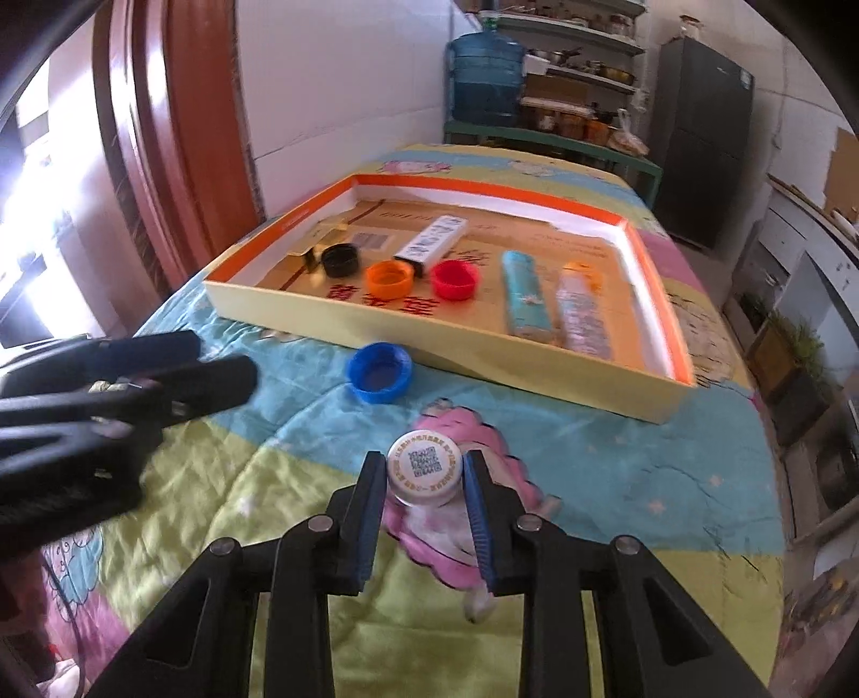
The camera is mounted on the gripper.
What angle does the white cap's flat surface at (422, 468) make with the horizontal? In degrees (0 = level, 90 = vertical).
3 deg
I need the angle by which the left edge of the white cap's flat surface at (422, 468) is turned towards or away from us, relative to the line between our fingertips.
away from us by 1 deg
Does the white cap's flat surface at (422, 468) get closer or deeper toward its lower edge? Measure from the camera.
closer
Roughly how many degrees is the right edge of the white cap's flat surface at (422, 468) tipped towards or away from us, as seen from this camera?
towards us by 2 deg
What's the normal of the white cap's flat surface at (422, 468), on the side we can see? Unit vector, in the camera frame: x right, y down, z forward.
[-0.01, -0.66, -0.75]
